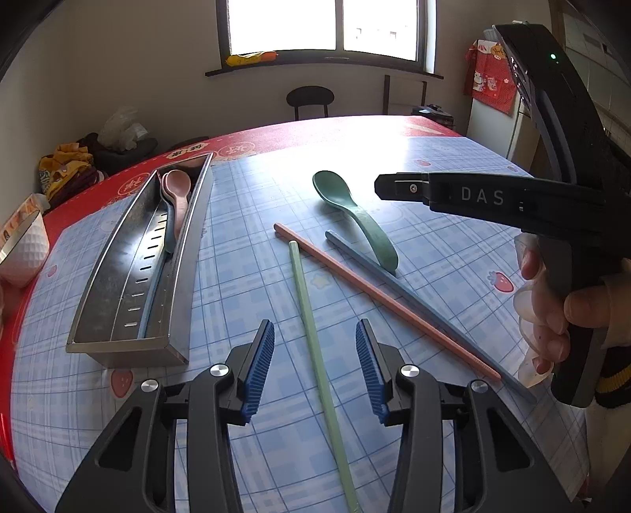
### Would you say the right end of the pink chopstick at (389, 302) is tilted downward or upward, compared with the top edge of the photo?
Downward

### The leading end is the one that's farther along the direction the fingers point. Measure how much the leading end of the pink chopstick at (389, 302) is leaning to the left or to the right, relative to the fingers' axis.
To the left by 49°

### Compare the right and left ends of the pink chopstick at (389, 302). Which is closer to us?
The right end

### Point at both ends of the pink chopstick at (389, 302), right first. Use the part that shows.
(500, 380) and (273, 224)

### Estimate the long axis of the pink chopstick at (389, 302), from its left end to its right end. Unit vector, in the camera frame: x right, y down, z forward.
x=0.71, y=0.49, z=-0.51

